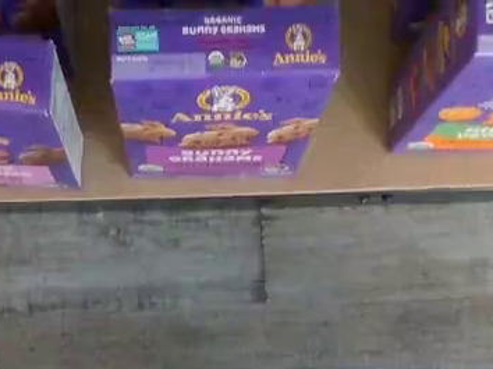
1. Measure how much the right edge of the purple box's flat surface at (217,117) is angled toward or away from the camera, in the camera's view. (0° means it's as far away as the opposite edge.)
away by 5 degrees
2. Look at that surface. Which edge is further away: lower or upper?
lower
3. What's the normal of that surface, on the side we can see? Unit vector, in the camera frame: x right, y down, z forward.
[0.04, 0.95, -0.30]
